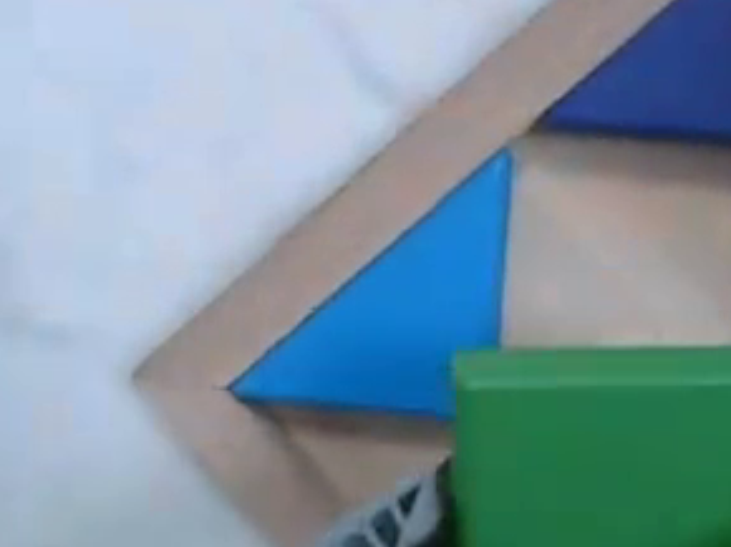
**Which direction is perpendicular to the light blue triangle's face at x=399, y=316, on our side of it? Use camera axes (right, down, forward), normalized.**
x=-0.24, y=0.07, z=-0.97

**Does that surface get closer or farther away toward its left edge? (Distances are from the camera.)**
Farther away

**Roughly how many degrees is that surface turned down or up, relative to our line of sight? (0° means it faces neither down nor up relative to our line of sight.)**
Down by 6 degrees

